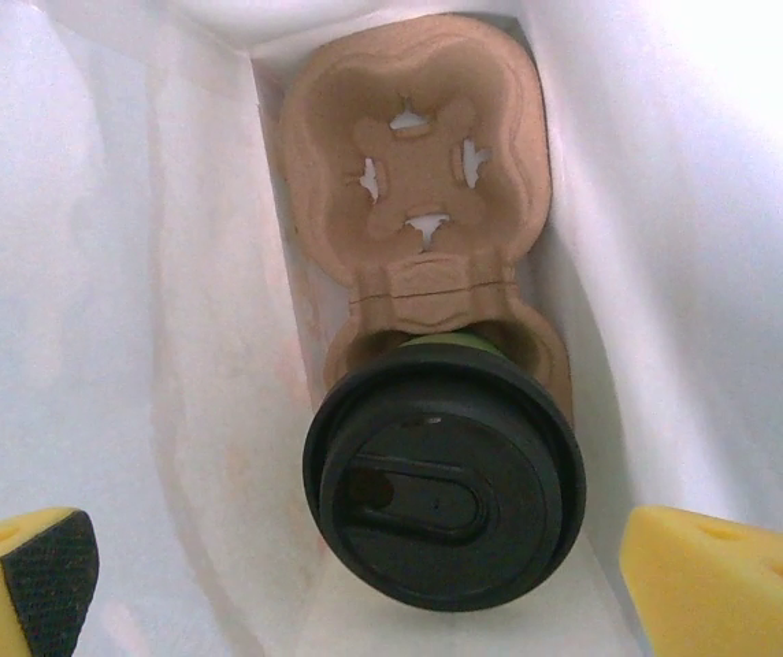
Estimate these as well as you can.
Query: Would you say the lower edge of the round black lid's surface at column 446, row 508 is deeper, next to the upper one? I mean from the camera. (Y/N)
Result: Y
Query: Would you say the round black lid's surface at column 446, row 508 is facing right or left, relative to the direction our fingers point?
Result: Left.
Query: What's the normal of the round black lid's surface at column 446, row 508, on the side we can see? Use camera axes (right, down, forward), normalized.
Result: [-0.09, 0.19, -0.98]
